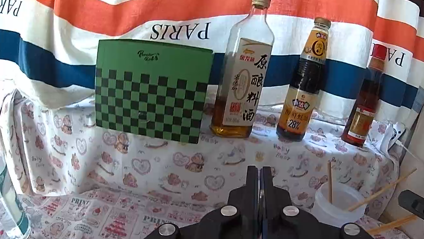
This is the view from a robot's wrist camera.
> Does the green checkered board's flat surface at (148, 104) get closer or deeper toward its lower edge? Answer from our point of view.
deeper
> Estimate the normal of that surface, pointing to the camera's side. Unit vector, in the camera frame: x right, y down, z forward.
[0.00, 0.39, -0.92]
